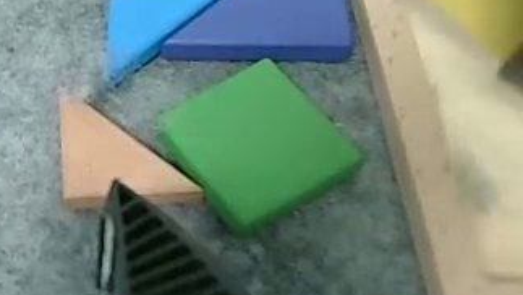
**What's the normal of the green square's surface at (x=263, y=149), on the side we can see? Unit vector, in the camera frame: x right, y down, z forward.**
(0.21, -0.35, -0.91)

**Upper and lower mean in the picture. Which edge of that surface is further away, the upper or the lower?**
Upper

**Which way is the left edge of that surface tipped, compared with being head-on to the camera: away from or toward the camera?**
Toward

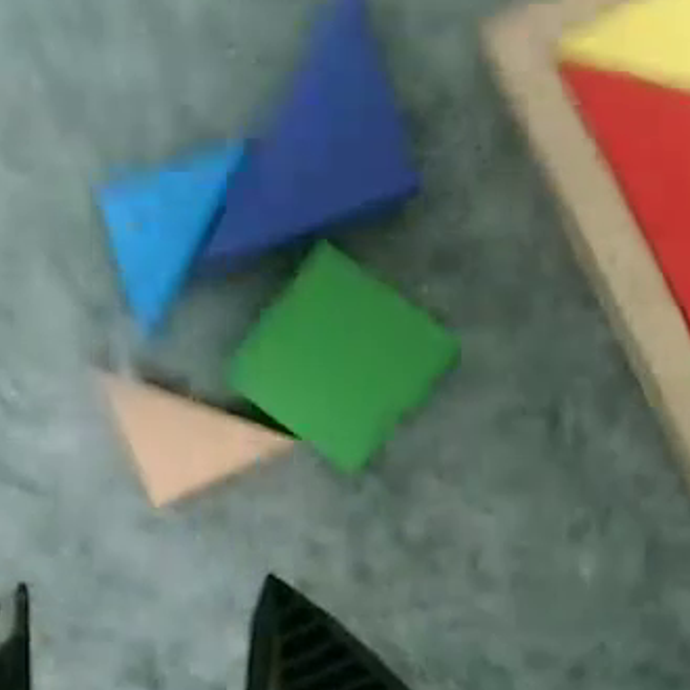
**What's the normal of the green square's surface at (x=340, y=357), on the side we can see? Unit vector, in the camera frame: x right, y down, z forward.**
(0.11, 0.07, -0.99)

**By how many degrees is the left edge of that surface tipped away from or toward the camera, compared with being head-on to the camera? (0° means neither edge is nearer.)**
6 degrees toward

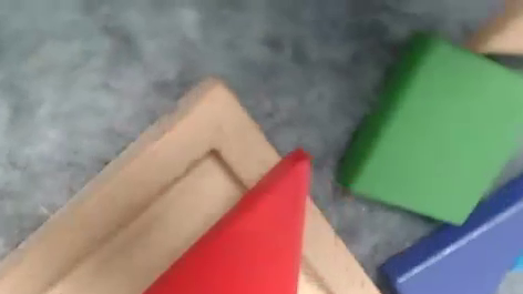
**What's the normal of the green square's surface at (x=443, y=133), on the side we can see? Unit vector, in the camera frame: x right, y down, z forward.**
(0.35, 0.36, -0.86)

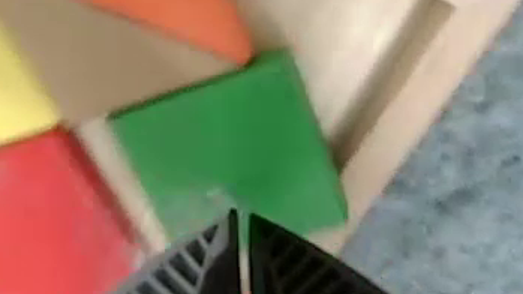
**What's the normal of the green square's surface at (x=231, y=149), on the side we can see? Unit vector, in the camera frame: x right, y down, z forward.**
(0.01, 0.62, -0.79)

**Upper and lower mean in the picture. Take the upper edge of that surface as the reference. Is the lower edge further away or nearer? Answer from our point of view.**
Further away

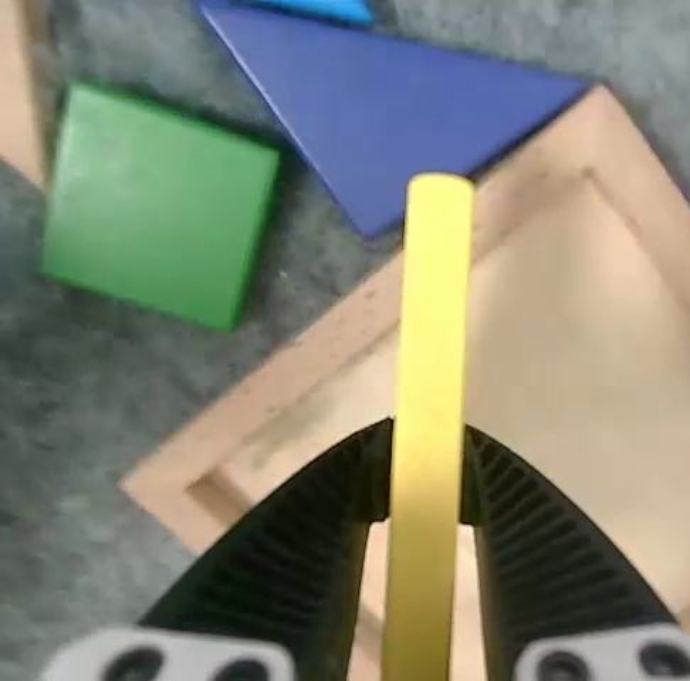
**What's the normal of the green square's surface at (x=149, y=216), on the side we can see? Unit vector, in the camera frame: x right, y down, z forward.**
(-0.15, 0.34, -0.93)

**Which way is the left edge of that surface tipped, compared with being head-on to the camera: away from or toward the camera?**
Away

